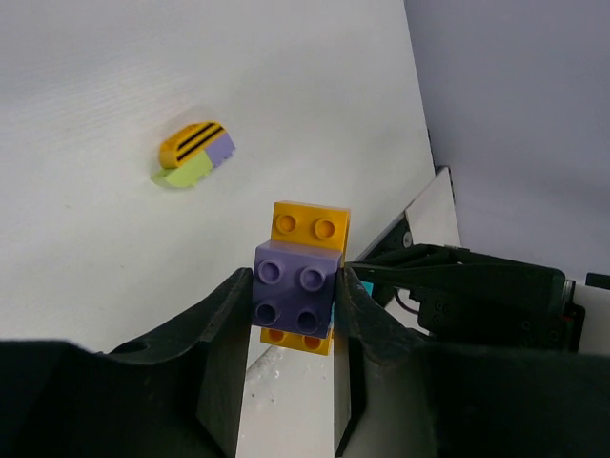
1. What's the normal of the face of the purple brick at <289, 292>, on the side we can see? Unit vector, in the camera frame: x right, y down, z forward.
x=-0.12, y=0.06, z=-0.99
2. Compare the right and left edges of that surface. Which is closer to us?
right
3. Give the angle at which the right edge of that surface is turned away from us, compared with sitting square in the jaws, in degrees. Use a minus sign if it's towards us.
-7
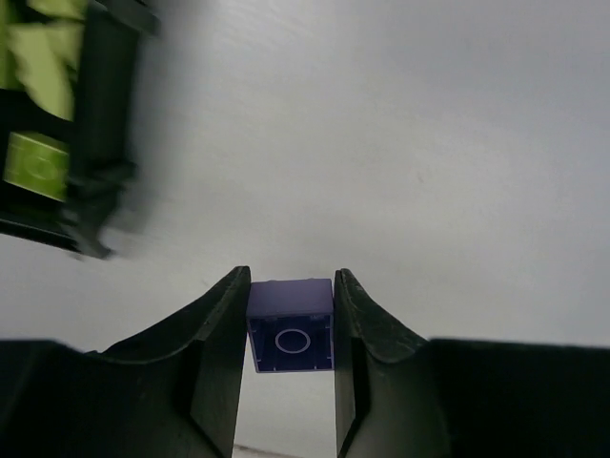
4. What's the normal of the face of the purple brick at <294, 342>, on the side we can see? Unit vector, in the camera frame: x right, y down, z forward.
x=0.03, y=0.42, z=-0.91
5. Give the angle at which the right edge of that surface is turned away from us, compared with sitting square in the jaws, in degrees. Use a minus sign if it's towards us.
2
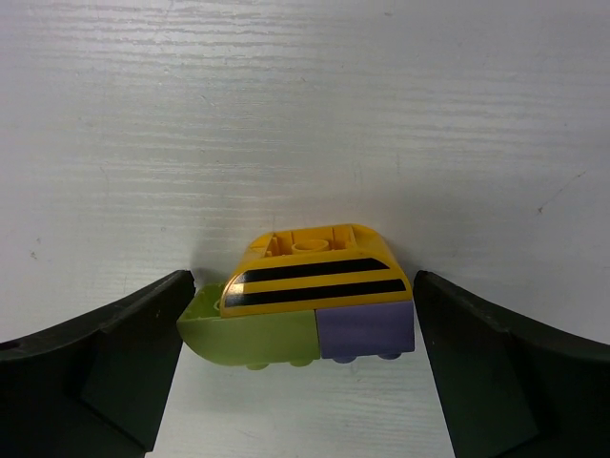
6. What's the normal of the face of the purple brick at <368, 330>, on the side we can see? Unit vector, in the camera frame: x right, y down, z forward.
x=-0.04, y=0.26, z=-0.96
